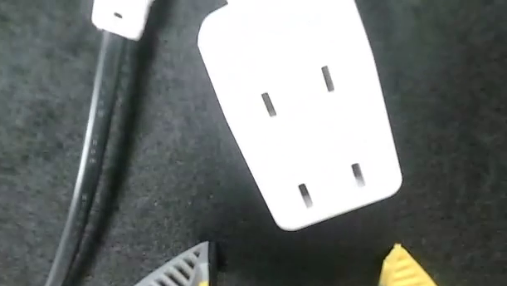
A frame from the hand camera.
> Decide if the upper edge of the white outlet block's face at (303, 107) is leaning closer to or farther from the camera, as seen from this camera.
Closer to the camera.
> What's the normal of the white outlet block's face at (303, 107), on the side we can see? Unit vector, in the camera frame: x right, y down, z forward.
x=0.06, y=0.34, z=-0.94
